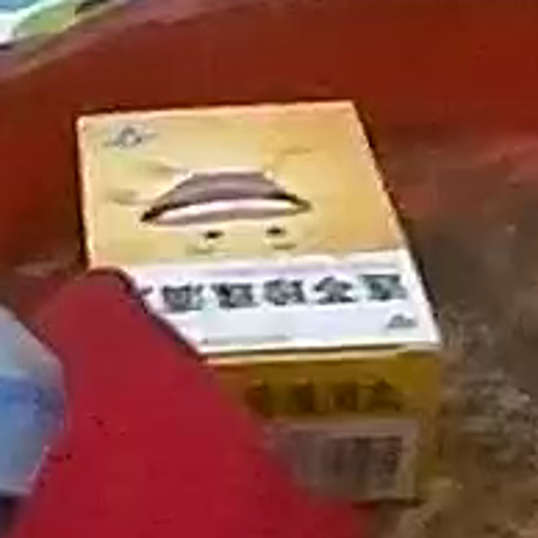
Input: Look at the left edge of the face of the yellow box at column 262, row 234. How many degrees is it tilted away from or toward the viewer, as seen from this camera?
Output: 0°
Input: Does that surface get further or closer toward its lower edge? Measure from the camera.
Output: closer
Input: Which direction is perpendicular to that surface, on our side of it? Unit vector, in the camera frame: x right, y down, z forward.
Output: (0.01, -0.86, -0.51)
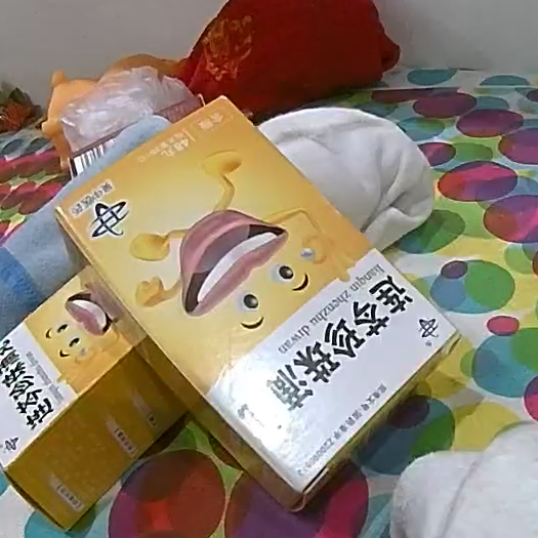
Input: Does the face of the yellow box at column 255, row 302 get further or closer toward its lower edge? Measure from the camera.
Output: closer
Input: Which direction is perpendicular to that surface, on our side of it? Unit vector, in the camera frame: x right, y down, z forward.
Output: (0.07, -0.47, -0.88)
